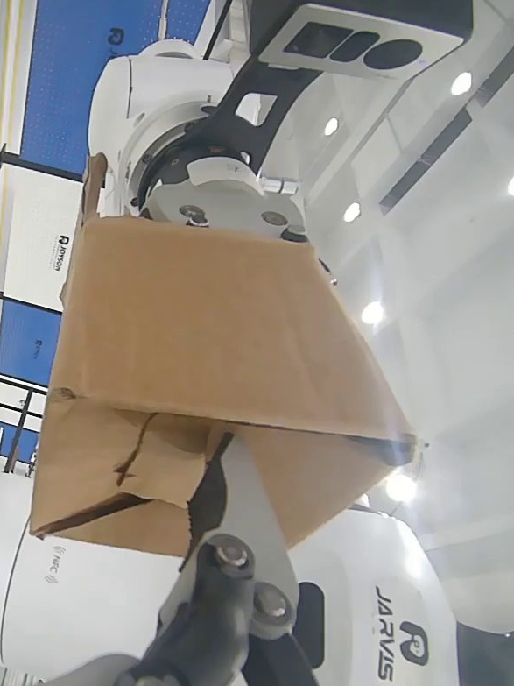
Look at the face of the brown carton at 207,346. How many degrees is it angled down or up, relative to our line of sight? up by 48 deg
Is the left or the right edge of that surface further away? the right edge
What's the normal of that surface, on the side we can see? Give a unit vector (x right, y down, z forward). [0.41, -0.70, -0.59]
